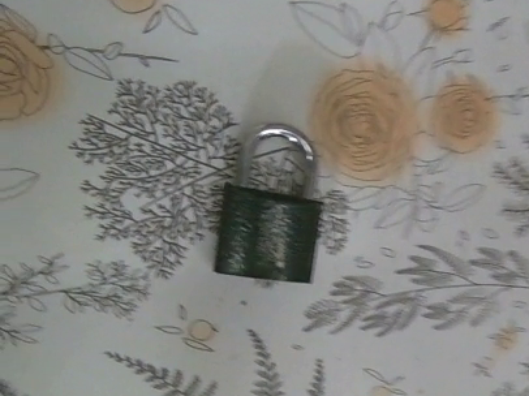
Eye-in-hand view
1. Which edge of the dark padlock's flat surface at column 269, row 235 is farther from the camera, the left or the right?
right
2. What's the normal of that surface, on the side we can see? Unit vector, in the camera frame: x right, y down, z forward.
x=0.17, y=0.06, z=-0.98
